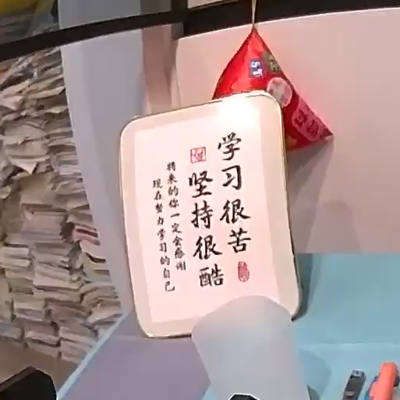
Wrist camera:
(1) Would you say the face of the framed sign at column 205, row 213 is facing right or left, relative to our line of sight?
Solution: left
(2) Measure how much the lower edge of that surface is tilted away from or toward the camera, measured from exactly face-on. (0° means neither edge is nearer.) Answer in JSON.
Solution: {"direction": "toward", "degrees": 3}
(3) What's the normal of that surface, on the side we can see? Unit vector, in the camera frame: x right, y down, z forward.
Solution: (-0.30, -0.08, -0.95)
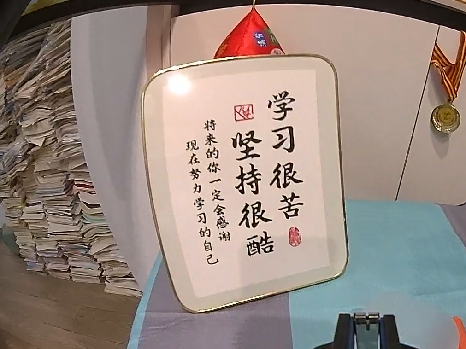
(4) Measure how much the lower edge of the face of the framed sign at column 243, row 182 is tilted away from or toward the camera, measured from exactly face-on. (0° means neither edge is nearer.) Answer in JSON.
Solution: {"direction": "away", "degrees": 4}
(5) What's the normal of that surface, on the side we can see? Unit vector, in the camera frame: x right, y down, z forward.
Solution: (0.03, 0.04, -1.00)
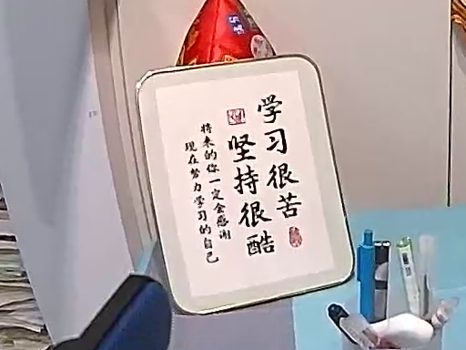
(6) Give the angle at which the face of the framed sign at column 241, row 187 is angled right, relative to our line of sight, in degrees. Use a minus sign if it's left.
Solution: 7
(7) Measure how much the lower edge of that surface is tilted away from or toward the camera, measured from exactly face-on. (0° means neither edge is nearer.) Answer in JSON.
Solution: {"direction": "toward", "degrees": 3}
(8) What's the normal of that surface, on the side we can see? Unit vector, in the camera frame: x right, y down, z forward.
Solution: (0.10, -0.07, -0.99)
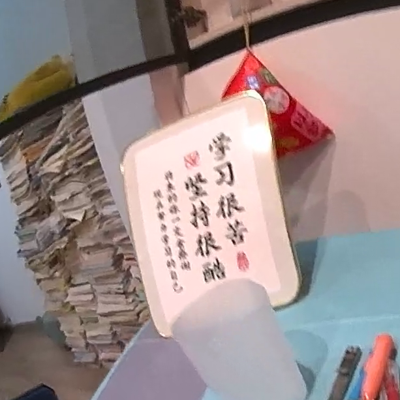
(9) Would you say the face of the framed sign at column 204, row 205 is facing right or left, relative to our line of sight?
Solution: left
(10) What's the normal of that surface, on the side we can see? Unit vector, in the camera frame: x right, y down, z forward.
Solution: (-0.43, -0.10, -0.90)
